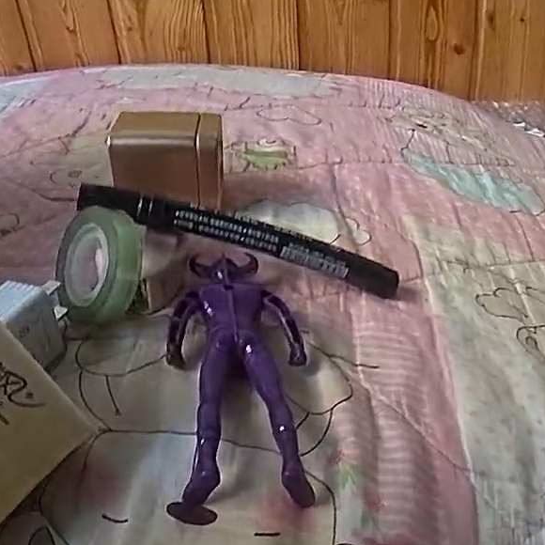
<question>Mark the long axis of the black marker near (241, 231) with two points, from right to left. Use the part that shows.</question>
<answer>(398, 287) and (78, 197)</answer>
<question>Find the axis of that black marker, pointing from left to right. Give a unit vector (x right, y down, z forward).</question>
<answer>[0.94, 0.26, 0.24]</answer>
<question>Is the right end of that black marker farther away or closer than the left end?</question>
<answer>farther away</answer>
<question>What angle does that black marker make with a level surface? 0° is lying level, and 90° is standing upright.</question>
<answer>15 degrees</answer>
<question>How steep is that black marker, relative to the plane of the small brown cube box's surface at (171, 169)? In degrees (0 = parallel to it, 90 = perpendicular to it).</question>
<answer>5 degrees</answer>
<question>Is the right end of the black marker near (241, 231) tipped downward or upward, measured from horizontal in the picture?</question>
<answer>down</answer>
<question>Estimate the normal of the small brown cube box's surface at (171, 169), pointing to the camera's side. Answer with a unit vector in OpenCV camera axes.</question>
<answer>[-0.02, 0.52, -0.85]</answer>
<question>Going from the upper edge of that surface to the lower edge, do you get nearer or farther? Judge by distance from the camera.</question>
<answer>farther</answer>
